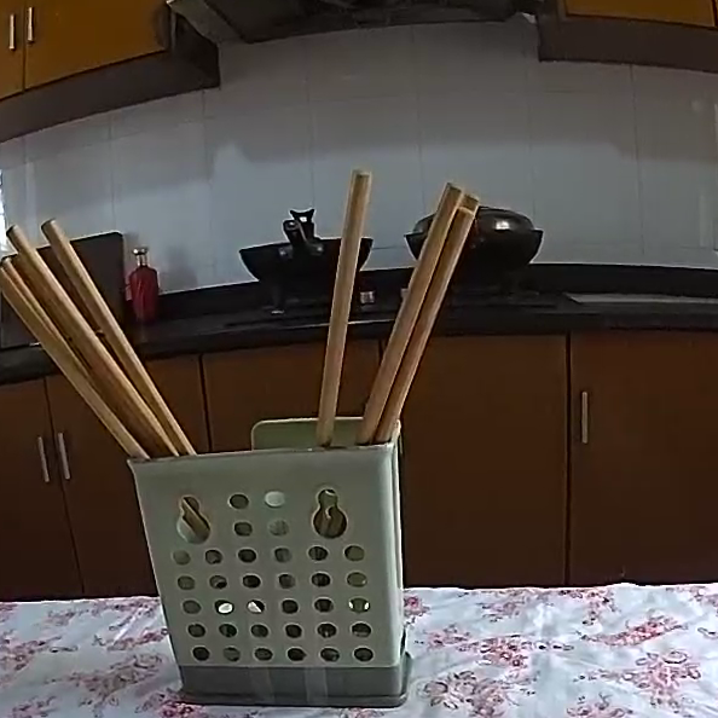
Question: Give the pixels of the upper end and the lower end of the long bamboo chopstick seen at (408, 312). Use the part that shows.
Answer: (456, 184) and (363, 442)

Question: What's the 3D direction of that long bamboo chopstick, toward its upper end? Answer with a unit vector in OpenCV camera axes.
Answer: x=0.26, y=-0.85, z=-0.46

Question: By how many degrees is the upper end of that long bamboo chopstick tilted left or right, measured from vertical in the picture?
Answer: Right by 20°

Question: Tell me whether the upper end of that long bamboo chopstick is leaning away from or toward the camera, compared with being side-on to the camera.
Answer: Toward the camera

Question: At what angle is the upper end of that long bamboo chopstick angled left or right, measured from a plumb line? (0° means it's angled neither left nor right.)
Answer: Right by 21°

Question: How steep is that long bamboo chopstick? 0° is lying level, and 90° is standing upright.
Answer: 61°

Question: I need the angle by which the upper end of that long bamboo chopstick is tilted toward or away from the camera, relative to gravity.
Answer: Toward the camera by 22°

